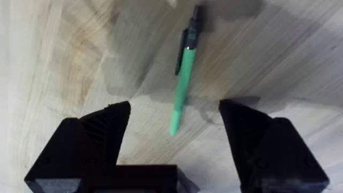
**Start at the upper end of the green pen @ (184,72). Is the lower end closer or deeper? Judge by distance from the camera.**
deeper

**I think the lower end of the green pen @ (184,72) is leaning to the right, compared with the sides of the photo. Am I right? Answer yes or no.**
no

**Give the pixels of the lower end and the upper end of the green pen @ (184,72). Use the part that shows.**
(173,135) and (196,5)

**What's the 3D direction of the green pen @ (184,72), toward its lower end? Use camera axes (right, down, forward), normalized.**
[-0.11, 0.76, 0.64]

